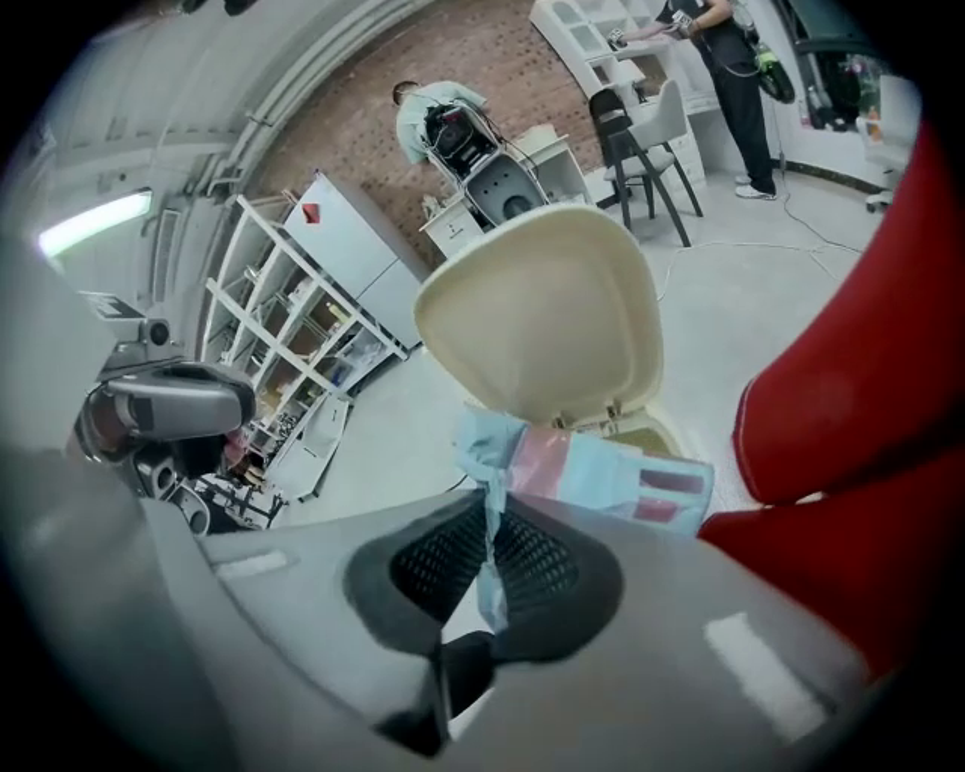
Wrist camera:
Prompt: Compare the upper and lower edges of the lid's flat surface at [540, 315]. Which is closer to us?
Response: Upper

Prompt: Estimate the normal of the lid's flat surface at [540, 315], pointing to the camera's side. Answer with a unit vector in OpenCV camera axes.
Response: x=-0.11, y=0.80, z=-0.59

